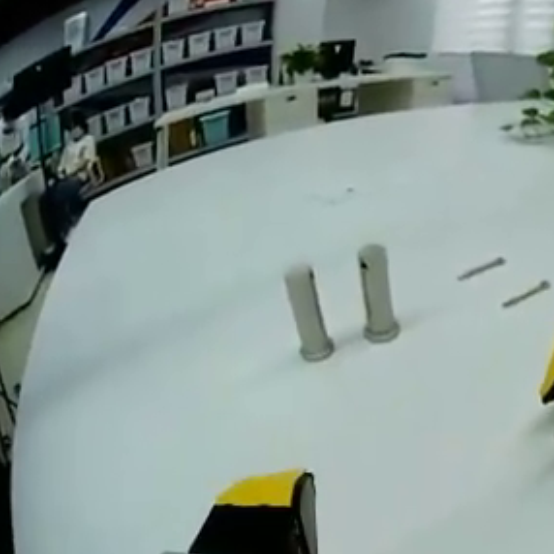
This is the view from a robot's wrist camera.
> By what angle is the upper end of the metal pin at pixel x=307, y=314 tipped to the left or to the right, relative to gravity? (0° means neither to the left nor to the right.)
0 deg.
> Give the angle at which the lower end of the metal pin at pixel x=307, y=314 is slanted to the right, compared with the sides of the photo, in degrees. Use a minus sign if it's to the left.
14
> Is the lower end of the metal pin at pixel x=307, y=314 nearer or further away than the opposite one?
Further away.
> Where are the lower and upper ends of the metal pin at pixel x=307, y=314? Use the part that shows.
x=320, y=360 and x=296, y=266
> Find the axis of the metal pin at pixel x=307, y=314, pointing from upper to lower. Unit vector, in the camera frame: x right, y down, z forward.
(0.23, 0.86, 0.46)
